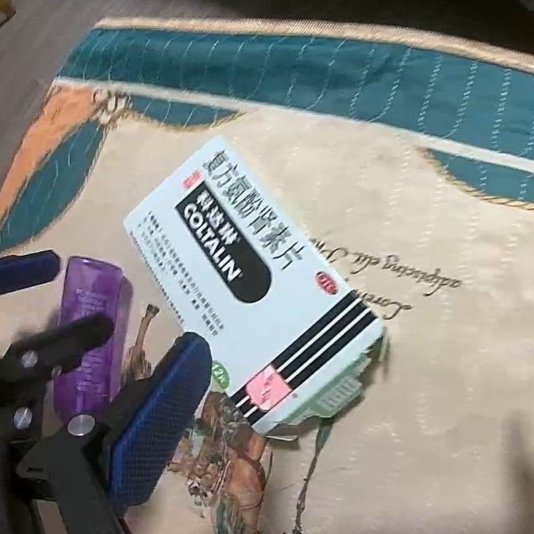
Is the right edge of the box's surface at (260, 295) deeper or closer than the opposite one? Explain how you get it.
Normal (right, down, forward): x=-0.37, y=-0.20, z=-0.91
Result: closer

